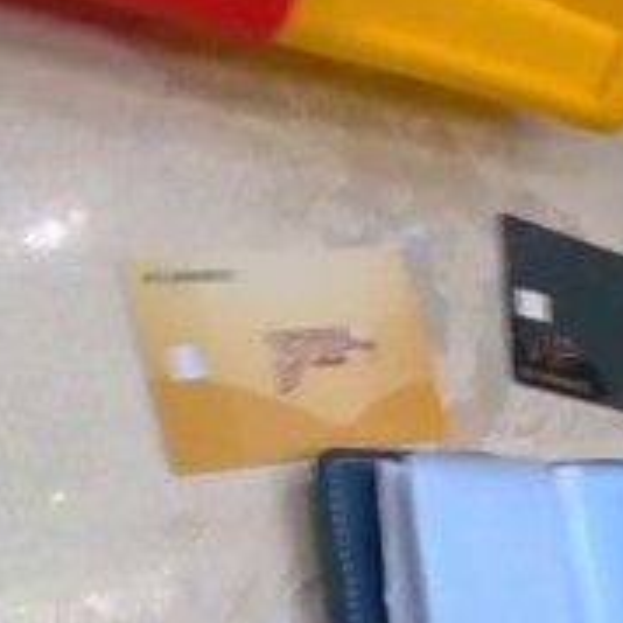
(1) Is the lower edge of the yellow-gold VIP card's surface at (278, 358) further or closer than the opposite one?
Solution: closer
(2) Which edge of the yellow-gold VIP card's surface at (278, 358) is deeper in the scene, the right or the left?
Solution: right
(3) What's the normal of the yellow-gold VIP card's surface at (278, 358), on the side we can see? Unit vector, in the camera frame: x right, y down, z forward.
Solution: (0.54, -0.37, -0.76)
